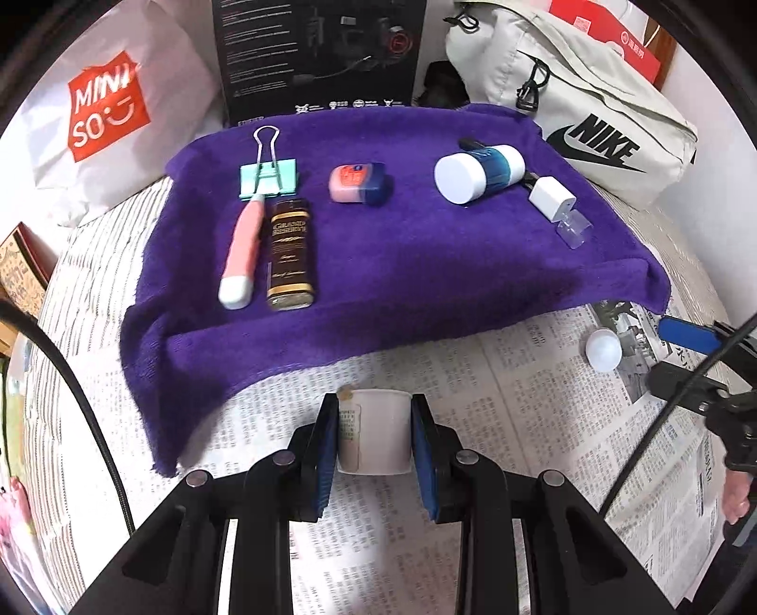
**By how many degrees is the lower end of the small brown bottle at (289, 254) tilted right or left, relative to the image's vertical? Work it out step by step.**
Ends: lower (291, 310); upper (290, 198)
Result: 1 degree right

